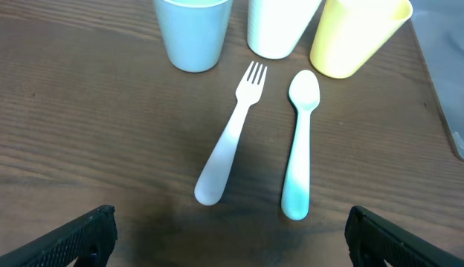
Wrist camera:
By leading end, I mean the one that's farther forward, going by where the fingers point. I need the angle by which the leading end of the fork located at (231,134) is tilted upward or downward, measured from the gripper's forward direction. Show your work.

Ends: upper (259,63); lower (202,204)
Axis, lower to upper (right, down, forward): (0.32, -0.78, 0.54)
Fingers: (-0.01, -0.44, 0.90)
Result: upward by 30 degrees

